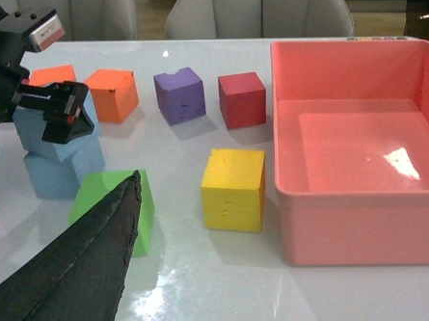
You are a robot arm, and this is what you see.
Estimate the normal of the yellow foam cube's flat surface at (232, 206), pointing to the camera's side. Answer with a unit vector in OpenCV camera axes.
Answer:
x=-0.20, y=0.65, z=-0.74
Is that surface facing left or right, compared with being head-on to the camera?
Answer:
left
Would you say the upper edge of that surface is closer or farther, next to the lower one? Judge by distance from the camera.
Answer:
closer
